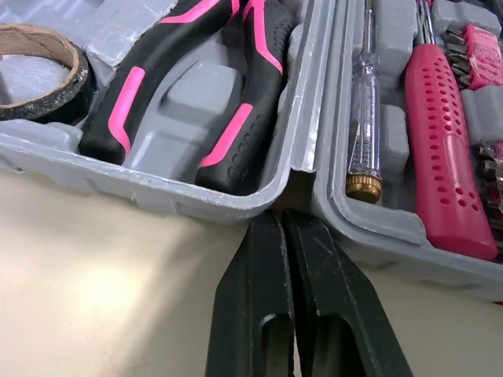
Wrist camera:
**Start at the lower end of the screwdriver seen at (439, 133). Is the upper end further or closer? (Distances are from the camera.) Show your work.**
Ends: upper (417, 0); lower (459, 260)
Axis, lower to upper (right, down, forward): (0.20, -0.83, 0.52)
Result: Further.

